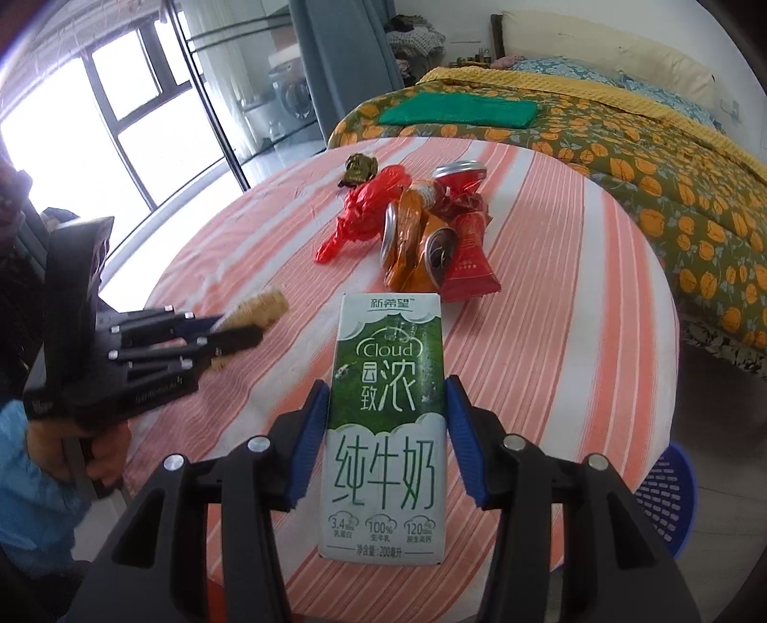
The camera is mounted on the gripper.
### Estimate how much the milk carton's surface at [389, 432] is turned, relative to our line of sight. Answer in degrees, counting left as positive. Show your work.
Normal (right, down, forward): [-0.07, -0.54, -0.84]
Result: 3

